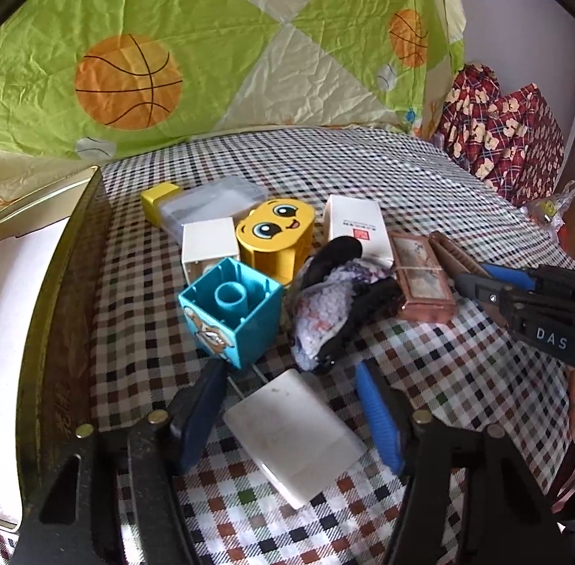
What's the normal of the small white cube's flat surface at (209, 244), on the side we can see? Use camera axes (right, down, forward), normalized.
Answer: (0.06, -0.68, -0.73)
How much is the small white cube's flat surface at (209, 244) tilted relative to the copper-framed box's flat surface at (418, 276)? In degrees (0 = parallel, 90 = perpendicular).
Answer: 1°
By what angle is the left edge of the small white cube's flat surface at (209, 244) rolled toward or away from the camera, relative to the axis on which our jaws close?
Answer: 3° toward
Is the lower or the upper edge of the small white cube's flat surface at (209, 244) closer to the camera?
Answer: lower
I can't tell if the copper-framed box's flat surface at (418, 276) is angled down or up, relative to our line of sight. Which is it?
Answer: up
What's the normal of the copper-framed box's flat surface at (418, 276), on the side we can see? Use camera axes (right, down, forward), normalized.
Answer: (0.05, -0.68, -0.73)
